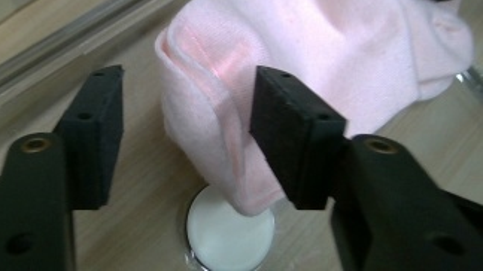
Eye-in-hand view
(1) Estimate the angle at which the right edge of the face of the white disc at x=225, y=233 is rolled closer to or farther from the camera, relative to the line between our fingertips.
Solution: Farther by 7 degrees.
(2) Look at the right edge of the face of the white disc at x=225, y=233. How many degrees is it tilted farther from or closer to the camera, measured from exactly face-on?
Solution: Farther by 17 degrees.
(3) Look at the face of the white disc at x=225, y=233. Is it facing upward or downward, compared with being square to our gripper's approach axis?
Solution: Up.
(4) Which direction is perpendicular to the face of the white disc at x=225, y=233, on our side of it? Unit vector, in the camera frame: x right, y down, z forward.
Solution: [0.34, -0.11, -0.93]
